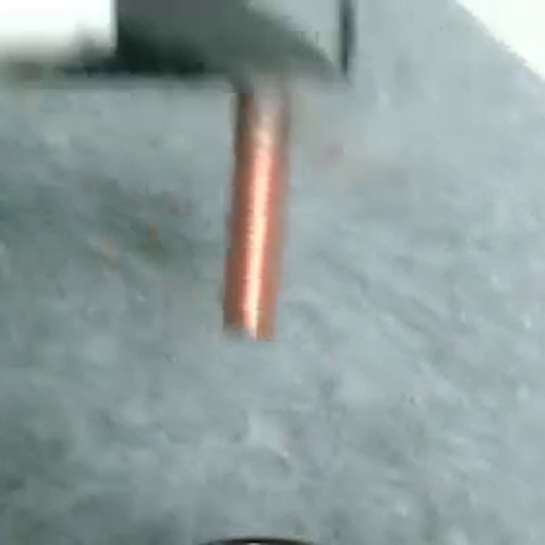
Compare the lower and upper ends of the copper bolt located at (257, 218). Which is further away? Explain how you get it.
Ends: upper (268, 88); lower (247, 337)
Axis, lower to upper (right, down, forward): (0.09, -0.99, 0.12)
Result: upper

